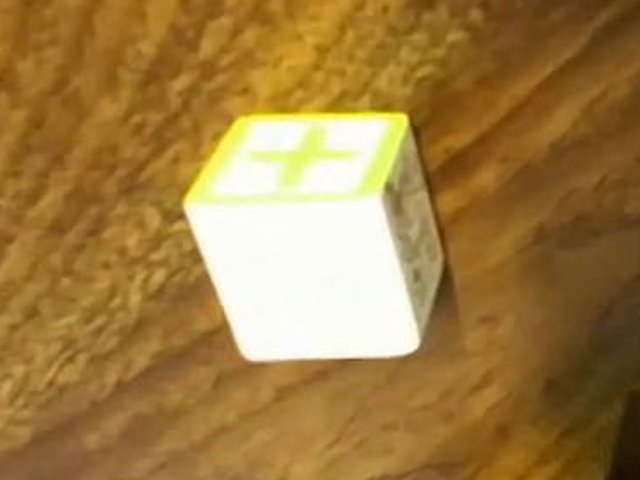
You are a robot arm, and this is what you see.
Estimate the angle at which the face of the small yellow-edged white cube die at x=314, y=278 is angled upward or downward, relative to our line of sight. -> 36° down.
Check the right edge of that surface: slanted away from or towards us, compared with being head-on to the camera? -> Towards.
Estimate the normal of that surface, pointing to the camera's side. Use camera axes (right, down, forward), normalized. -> x=-0.22, y=0.56, z=-0.80
